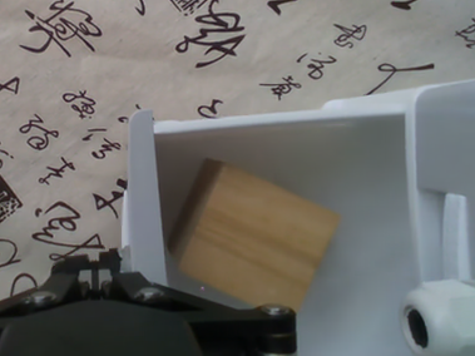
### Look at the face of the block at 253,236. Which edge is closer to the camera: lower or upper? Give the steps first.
Normal (right, down, forward): [0.16, 0.08, -0.98]
Result: upper

